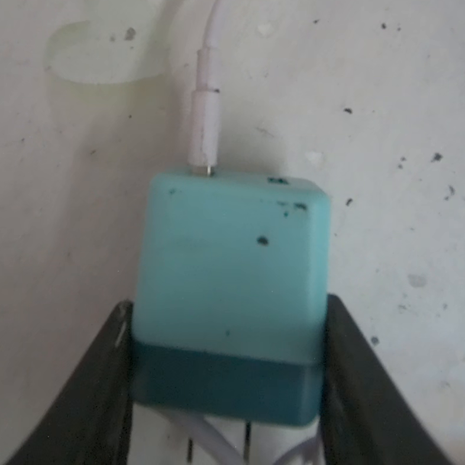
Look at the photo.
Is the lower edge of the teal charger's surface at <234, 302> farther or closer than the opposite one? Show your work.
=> Normal (right, down, forward): [-0.04, 0.16, -0.99]
Result: farther
